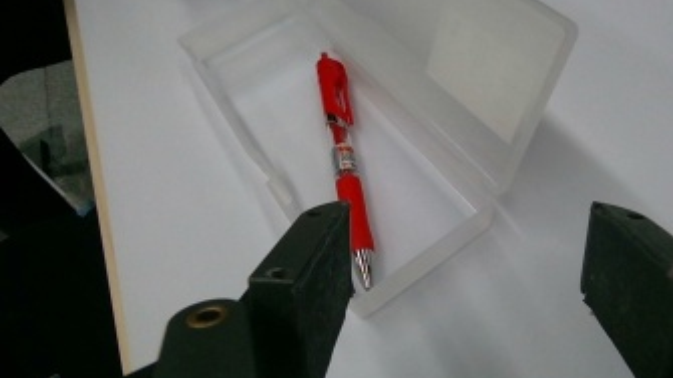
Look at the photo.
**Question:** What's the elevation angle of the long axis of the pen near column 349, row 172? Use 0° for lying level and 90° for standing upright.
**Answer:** 1°

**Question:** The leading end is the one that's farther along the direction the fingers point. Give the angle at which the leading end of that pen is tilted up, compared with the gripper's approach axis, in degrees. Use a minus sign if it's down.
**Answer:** 39

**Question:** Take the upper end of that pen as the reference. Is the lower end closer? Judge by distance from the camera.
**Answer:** Yes

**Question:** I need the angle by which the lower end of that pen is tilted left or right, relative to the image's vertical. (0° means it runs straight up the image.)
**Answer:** Right by 11°

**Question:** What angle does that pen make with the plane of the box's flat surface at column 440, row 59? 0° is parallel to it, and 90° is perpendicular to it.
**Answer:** 19°

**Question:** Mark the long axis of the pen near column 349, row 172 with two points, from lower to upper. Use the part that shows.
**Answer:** column 371, row 287 and column 326, row 52

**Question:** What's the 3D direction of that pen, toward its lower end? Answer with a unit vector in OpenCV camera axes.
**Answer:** (0.13, 0.81, -0.58)

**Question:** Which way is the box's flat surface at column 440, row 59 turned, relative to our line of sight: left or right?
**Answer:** Left

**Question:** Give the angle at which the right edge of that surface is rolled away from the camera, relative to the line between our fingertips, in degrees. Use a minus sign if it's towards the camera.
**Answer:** -53

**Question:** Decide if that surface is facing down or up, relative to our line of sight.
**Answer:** Down

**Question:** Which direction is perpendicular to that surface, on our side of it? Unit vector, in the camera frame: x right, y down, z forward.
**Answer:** (-0.88, 0.27, -0.38)

